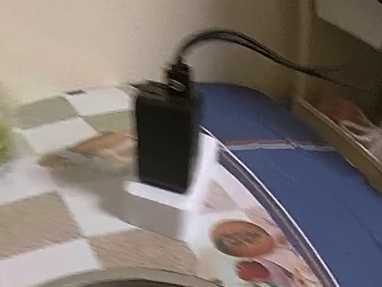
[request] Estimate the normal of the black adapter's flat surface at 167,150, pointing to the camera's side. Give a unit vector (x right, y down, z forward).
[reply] x=-0.17, y=0.47, z=-0.86
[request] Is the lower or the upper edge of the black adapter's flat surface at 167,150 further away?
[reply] the lower edge
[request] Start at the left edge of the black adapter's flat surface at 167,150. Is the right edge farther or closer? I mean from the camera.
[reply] closer
